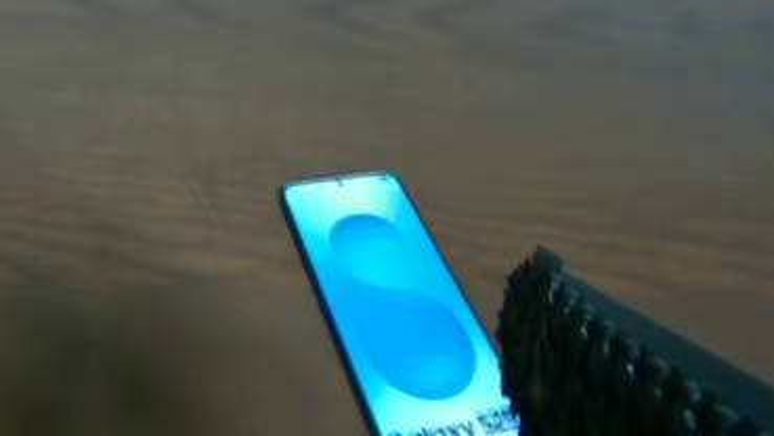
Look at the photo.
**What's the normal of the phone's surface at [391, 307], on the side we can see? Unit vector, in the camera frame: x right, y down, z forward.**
x=0.28, y=-0.59, z=-0.76

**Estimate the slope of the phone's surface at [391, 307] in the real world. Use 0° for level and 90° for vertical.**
3°

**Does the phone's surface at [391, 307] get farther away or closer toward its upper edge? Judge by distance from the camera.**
farther away

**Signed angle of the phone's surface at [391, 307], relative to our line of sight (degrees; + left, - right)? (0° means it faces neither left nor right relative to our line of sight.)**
-19

